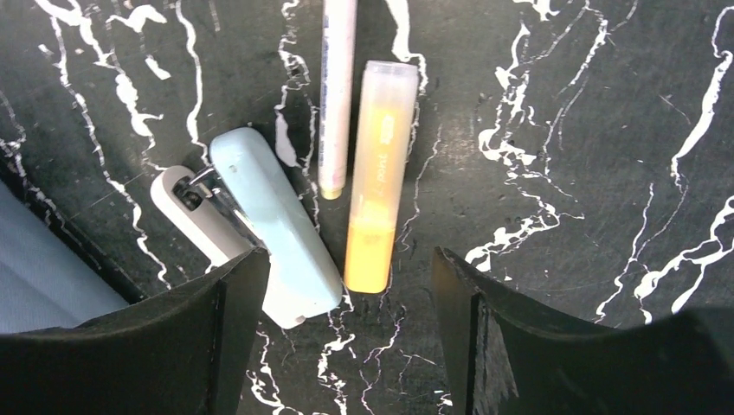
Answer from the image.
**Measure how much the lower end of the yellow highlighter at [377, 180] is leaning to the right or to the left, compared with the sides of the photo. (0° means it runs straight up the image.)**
7° to the left

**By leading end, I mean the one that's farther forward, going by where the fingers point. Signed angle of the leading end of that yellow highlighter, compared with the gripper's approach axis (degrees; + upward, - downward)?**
67

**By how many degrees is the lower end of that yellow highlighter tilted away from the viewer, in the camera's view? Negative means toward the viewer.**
24

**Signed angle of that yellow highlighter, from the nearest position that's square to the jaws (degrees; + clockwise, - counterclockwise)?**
6

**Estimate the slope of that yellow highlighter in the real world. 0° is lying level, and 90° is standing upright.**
2°

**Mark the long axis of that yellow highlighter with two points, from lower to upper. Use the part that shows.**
[363, 292] and [392, 62]

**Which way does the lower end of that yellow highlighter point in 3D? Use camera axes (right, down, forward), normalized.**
(-0.10, 0.89, 0.44)

